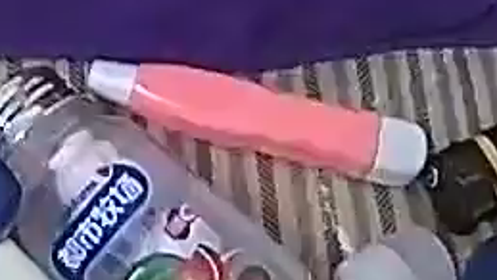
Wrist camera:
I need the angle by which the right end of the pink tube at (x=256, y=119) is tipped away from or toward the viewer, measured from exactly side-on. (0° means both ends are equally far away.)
7 degrees away from the viewer
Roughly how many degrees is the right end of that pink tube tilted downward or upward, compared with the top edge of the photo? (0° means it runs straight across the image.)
15 degrees downward
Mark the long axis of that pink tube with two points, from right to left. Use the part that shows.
(x=427, y=163) and (x=86, y=74)
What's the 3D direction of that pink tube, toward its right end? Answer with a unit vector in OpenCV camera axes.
[0.96, 0.26, 0.12]
